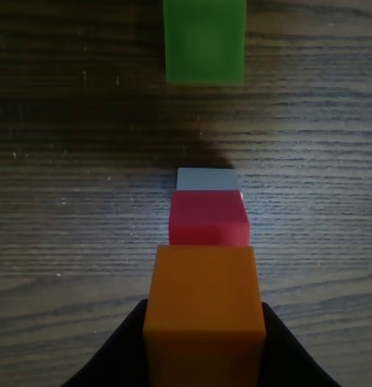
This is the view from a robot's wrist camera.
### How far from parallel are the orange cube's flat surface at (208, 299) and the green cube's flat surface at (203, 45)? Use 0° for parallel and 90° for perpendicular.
77°

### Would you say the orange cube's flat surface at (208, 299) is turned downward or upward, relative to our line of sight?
Up

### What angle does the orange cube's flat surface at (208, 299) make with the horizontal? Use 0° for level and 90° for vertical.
78°

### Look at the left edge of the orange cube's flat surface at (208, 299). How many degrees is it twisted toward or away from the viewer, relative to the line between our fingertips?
3° toward

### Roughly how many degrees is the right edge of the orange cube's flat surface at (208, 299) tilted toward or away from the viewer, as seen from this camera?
3° away

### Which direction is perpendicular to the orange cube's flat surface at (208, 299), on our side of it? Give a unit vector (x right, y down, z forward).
x=0.00, y=-0.82, z=-0.58

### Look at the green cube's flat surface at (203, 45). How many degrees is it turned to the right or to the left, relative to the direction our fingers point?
6° right

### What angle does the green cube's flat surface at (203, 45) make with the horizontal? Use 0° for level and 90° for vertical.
1°

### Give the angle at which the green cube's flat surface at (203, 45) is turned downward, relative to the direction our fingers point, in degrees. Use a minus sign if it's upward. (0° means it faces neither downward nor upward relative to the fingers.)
-4

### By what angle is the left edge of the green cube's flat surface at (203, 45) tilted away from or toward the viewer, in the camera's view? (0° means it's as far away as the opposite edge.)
3° toward

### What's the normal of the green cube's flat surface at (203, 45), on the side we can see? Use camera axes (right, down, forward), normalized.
x=0.00, y=0.38, z=-0.93

